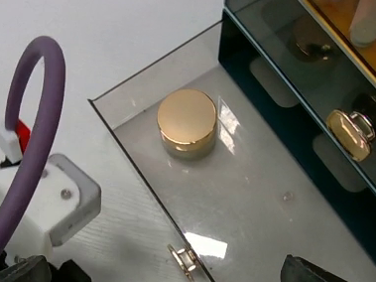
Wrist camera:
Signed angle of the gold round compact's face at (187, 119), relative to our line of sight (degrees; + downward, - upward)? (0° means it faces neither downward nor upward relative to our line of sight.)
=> -24
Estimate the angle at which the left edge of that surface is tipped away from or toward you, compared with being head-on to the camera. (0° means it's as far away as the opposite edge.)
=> 1 degree toward
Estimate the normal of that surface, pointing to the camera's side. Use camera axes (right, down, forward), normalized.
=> [0.01, -0.36, -0.93]
